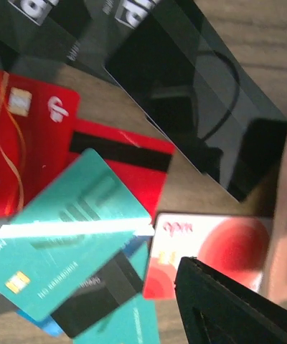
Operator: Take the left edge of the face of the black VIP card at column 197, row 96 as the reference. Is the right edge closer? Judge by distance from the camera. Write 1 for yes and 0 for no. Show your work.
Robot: Normal (right, down, forward): [0.46, 0.20, -0.87]
Result: 0
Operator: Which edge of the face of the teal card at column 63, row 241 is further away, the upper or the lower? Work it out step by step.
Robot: Normal (right, down, forward): [0.47, 0.20, -0.86]
Result: Lower.
